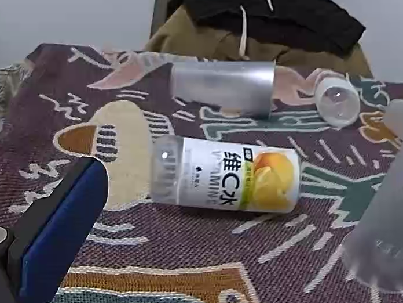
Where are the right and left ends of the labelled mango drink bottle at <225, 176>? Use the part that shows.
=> <299, 184> and <151, 165>
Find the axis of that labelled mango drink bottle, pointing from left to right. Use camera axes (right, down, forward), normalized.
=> x=0.99, y=0.15, z=0.07
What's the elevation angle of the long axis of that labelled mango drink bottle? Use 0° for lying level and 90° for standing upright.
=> 1 degree
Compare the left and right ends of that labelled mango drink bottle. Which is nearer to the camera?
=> left
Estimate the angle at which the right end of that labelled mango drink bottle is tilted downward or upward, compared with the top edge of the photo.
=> down by 8 degrees
